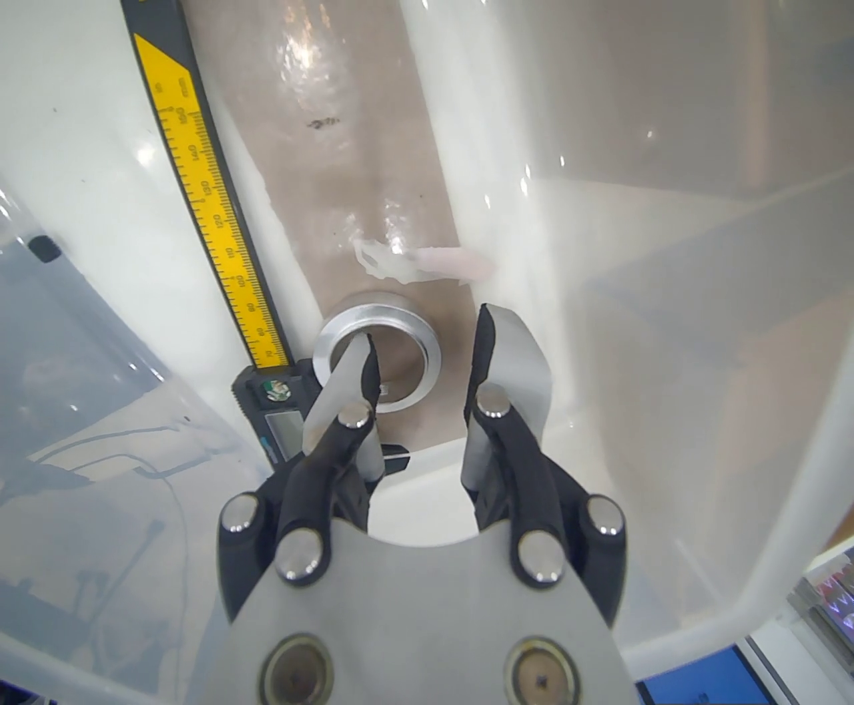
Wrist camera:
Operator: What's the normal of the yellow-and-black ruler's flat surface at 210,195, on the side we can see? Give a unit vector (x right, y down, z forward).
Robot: x=0.10, y=0.48, z=-0.87
